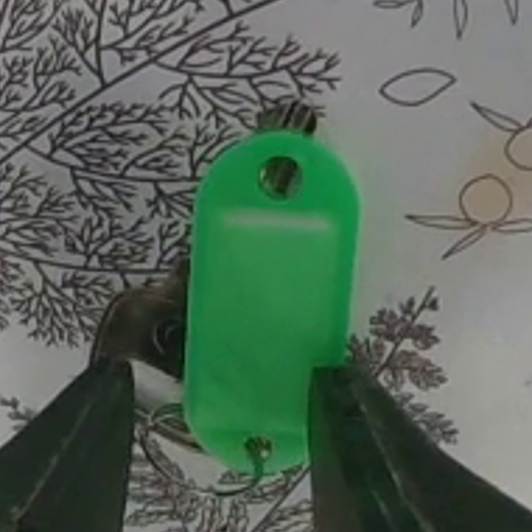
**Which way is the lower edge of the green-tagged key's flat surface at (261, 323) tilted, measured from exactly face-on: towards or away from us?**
away

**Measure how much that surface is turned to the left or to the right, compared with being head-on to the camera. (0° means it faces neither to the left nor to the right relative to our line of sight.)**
left by 2°

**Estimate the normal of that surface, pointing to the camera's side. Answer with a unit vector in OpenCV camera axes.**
(-0.03, 0.27, -0.96)

